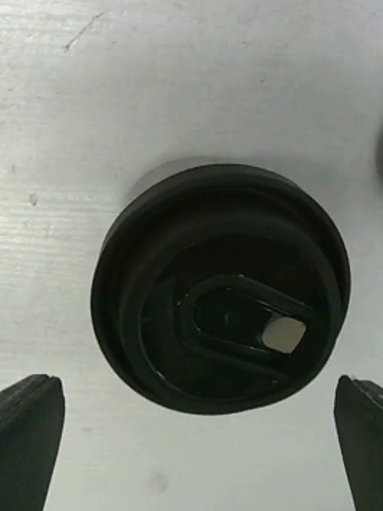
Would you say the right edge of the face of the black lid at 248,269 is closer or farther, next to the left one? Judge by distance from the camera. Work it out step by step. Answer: Normal (right, down, forward): x=0.15, y=0.37, z=-0.92
Result: Farther
